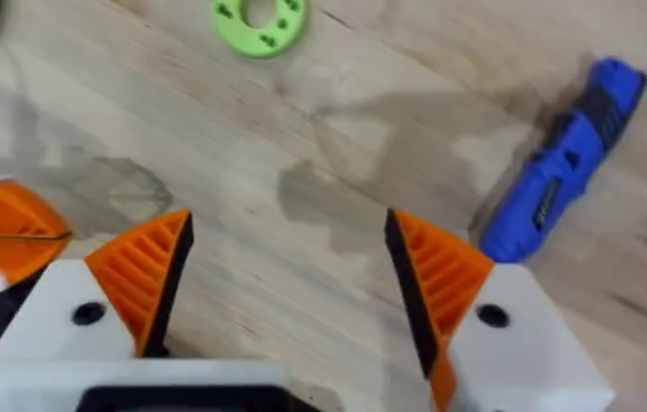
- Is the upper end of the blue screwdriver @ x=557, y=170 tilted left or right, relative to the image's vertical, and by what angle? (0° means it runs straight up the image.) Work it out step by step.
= Ends: upper x=635, y=65; lower x=491, y=258
Result: right by 37 deg
